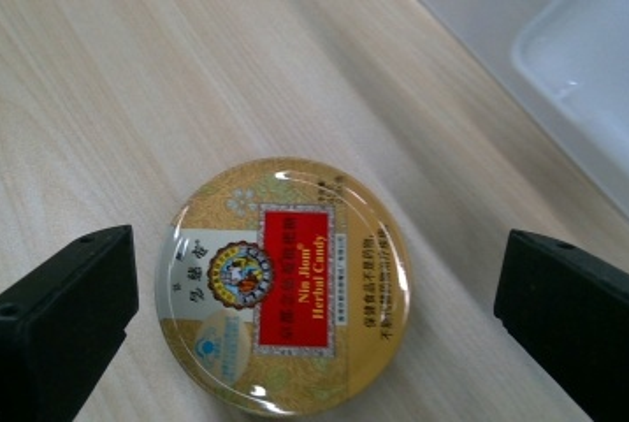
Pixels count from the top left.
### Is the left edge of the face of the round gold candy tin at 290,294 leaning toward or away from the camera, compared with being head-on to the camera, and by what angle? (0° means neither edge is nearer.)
1° toward.

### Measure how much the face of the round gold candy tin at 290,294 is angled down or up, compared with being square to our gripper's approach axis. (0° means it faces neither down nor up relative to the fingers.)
33° up.

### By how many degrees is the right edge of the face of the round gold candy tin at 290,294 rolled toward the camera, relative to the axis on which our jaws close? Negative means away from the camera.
1

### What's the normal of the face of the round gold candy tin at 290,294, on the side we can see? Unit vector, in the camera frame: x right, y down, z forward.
(0.08, -0.26, -0.96)

